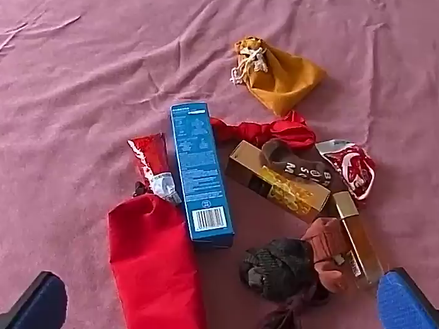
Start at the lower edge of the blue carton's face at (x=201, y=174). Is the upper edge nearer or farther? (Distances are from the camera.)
Farther

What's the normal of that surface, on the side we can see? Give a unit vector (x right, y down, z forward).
[0.02, -0.50, -0.86]

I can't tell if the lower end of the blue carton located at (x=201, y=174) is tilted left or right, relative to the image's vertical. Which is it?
Right

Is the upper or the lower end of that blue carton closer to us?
The lower end

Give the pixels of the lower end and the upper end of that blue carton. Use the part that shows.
(x=214, y=249) and (x=189, y=100)

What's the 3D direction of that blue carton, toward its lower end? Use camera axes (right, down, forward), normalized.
[0.17, 0.85, -0.49]

